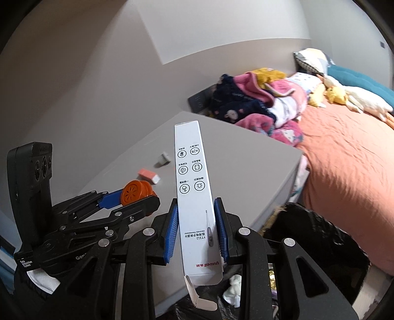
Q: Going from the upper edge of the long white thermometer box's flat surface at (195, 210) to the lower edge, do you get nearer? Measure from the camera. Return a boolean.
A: true
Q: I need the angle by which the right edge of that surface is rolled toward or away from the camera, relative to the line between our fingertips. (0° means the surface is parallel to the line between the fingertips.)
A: toward the camera by 9°
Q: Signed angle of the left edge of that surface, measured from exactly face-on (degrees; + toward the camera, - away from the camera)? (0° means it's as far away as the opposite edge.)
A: -10
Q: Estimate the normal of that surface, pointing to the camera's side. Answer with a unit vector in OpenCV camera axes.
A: (-0.16, -0.57, -0.81)
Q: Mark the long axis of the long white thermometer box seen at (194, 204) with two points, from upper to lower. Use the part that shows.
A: (186, 121) and (203, 286)
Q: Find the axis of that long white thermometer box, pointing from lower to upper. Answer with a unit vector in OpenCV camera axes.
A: (-0.10, -0.81, 0.58)
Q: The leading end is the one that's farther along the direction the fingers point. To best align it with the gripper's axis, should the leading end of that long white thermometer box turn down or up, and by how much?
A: turn it down by 41°
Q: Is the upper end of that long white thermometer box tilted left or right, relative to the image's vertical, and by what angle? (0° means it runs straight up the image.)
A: left by 6°
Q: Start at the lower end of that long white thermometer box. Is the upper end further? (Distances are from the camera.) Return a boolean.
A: true
